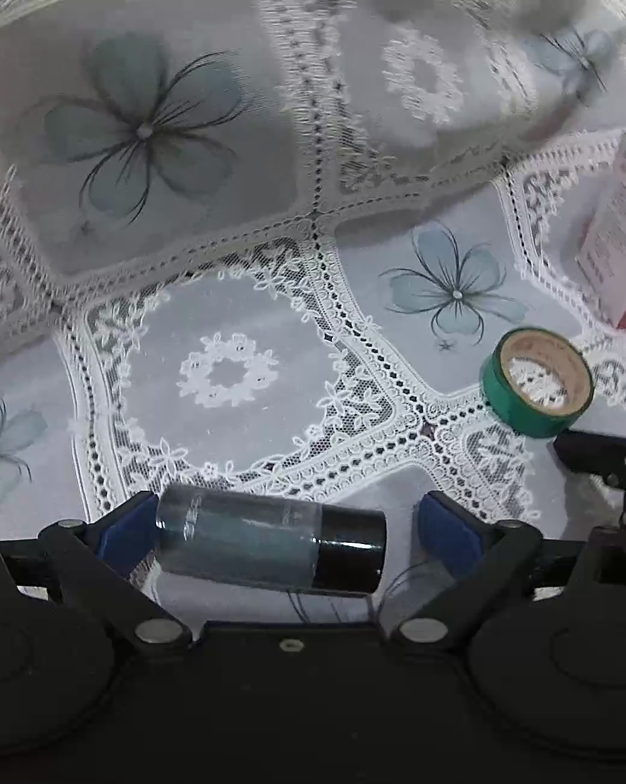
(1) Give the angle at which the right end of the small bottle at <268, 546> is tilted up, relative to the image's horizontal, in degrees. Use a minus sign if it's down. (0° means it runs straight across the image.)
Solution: -11
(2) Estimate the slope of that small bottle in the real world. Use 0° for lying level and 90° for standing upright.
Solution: 6 deg
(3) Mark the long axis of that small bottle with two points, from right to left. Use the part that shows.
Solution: <384, 564> and <154, 521>
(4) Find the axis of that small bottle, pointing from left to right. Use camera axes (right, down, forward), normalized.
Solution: [0.98, 0.18, 0.02]
